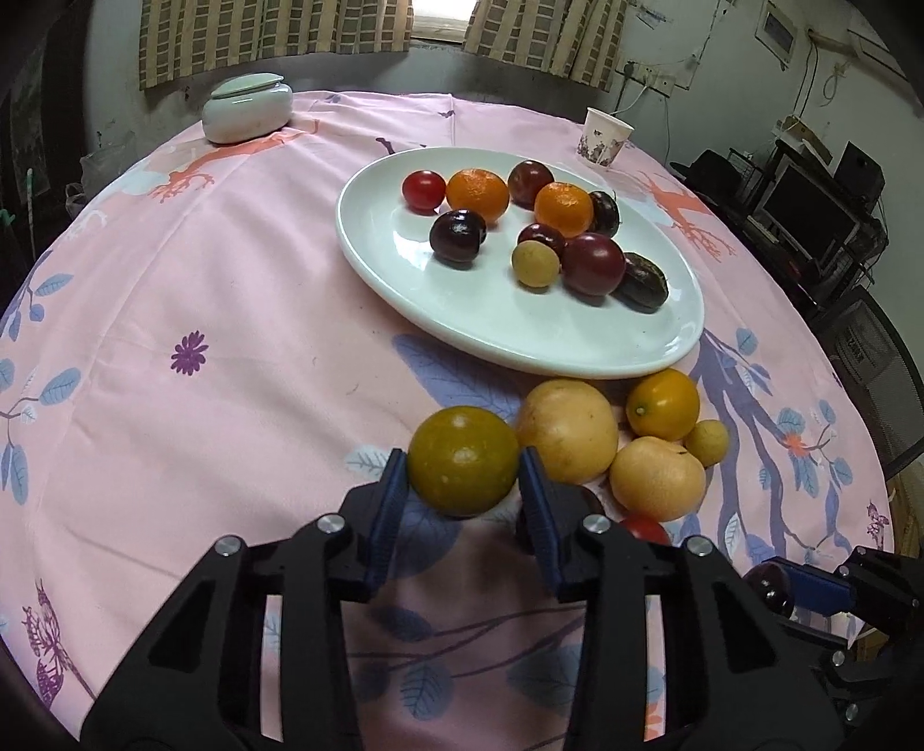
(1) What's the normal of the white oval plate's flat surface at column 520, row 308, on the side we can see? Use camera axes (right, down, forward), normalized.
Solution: [0.18, -0.58, -0.80]
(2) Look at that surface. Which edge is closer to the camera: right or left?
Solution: the left edge
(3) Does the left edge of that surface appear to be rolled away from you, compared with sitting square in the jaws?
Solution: nope
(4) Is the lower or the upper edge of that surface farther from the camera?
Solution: the upper edge
